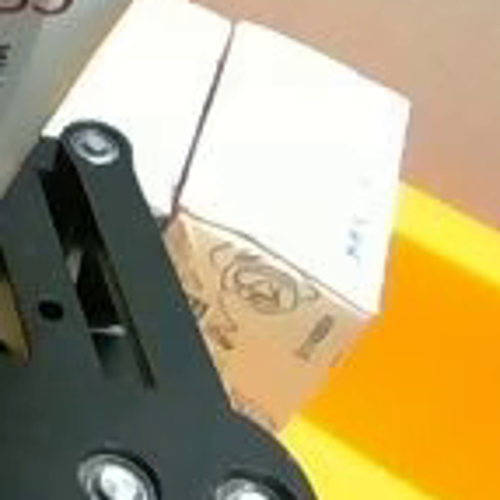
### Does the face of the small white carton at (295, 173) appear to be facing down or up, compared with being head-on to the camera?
up

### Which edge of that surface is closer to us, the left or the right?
left

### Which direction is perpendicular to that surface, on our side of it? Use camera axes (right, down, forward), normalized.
x=0.40, y=-0.59, z=-0.70

